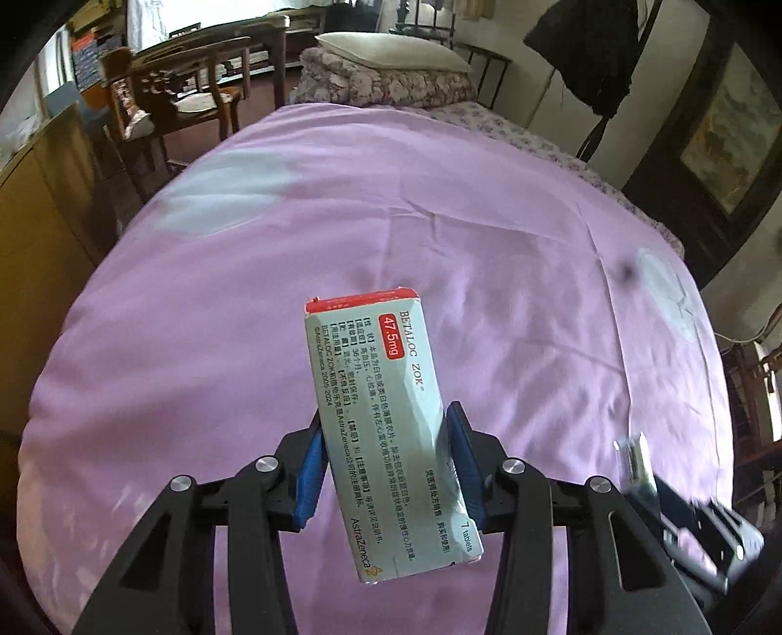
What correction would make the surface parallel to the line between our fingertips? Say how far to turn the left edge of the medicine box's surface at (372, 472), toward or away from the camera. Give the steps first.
Normal (right, down, forward): [0.01, -0.33, -0.94]
Line between the fingertips: [1.00, 0.01, 0.01]
Result: 0°
